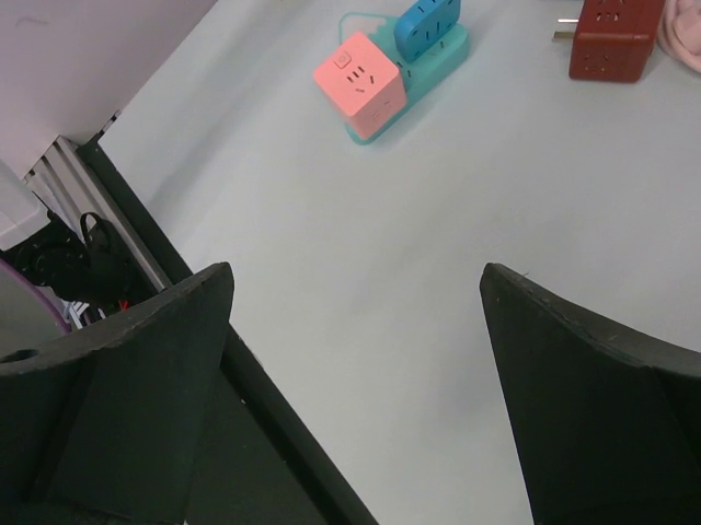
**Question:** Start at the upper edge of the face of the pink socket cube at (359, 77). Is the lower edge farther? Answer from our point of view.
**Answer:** no

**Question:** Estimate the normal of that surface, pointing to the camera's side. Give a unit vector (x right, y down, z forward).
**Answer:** [-0.23, -0.07, -0.97]

